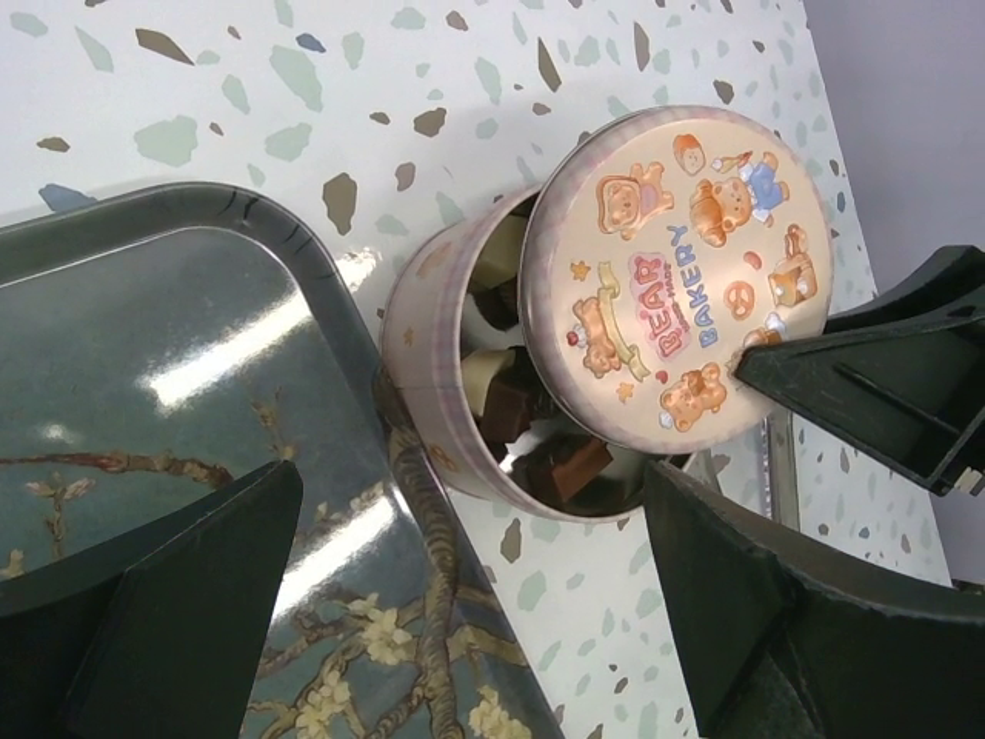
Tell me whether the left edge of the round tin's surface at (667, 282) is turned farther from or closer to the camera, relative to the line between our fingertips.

Closer to the camera

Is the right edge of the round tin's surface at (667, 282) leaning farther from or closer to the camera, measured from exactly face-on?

Farther from the camera

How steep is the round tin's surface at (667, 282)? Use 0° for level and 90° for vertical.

18 deg

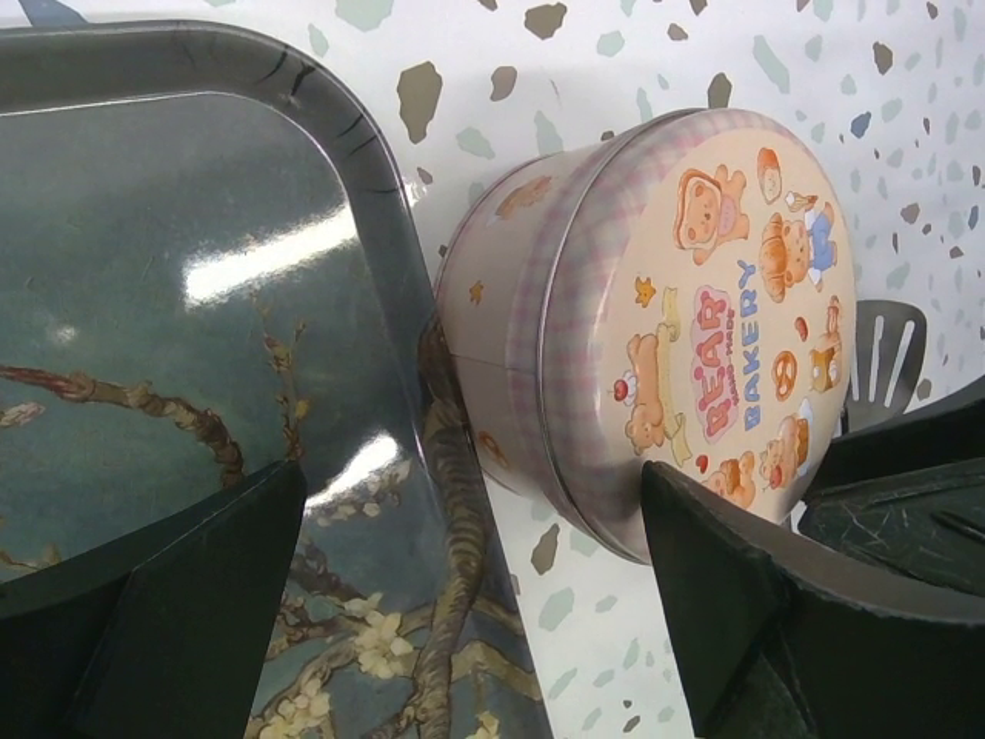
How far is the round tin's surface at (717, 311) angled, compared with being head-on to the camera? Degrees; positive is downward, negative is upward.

3

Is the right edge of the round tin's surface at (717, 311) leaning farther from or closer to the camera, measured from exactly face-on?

Farther from the camera

